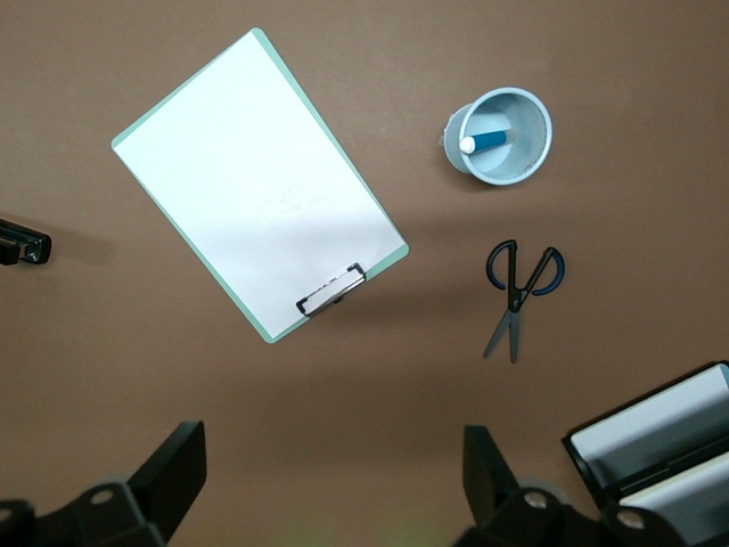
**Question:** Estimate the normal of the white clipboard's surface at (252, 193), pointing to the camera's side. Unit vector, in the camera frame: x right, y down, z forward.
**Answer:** x=-0.01, y=0.24, z=-0.97

